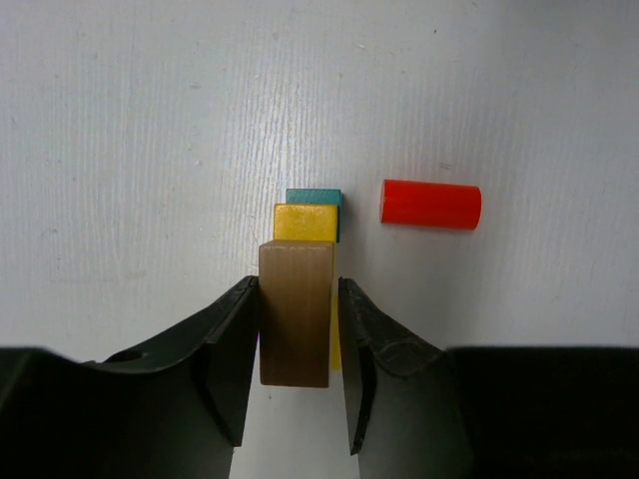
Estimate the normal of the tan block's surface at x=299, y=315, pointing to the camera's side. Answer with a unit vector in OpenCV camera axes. x=-0.09, y=0.07, z=-0.99
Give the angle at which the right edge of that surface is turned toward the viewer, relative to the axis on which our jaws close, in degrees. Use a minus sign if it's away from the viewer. 6
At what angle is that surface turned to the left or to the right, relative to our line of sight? 8 deg left.
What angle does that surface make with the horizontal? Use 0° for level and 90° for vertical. 2 deg.
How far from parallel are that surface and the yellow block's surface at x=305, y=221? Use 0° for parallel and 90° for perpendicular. 3 deg.
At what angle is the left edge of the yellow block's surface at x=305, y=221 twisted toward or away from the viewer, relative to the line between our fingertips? 4 deg away.
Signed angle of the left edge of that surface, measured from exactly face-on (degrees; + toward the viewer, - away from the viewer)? -6
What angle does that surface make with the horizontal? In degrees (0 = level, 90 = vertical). 4 deg.
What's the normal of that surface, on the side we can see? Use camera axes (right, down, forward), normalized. x=-0.06, y=0.02, z=-1.00
